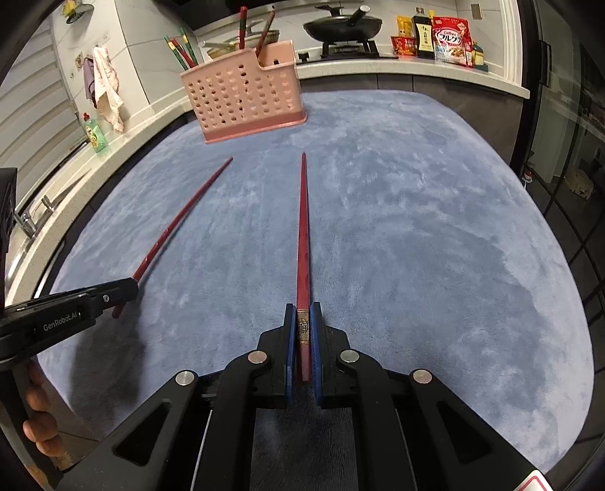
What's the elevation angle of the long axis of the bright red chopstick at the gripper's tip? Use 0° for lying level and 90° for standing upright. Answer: 5 deg
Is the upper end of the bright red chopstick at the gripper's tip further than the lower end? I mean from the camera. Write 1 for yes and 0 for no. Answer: 1
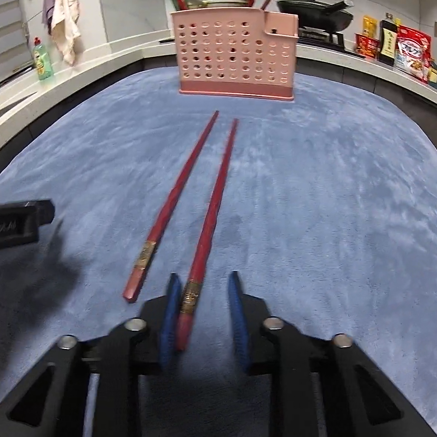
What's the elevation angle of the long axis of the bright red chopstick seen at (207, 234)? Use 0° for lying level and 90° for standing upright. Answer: 0 deg
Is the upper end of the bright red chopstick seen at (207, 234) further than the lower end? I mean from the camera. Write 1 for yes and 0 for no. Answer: 1
